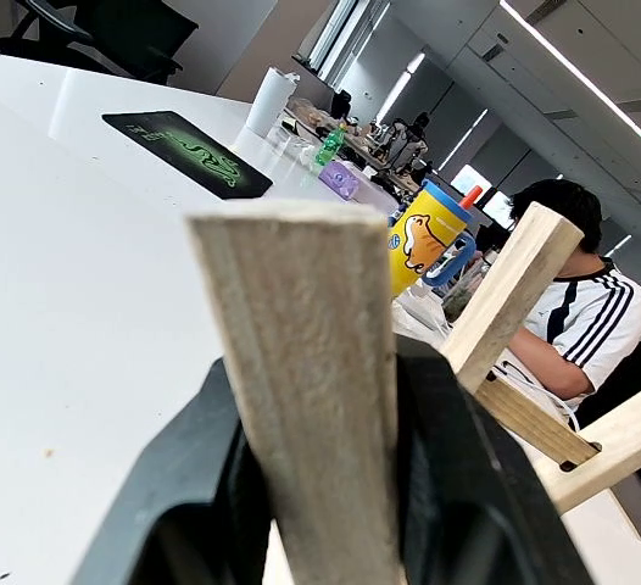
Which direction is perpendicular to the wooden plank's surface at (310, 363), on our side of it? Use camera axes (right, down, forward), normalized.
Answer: [-0.04, 0.27, -0.96]
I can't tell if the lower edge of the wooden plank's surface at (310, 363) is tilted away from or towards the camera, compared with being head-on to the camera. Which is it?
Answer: away
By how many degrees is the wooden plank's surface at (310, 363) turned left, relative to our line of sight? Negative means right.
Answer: 4
